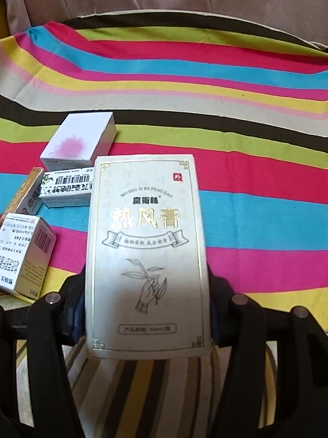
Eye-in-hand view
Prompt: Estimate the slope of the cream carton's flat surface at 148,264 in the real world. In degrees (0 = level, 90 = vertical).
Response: 10 degrees

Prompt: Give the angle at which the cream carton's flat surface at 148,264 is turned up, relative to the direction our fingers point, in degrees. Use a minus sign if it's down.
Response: 40

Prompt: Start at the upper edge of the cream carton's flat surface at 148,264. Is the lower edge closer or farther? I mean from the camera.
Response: closer

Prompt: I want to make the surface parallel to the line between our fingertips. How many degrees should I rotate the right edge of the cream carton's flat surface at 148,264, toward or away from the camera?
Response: 0 degrees

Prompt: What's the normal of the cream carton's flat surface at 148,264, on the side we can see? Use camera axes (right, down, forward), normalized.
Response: (0.08, -0.35, -0.93)

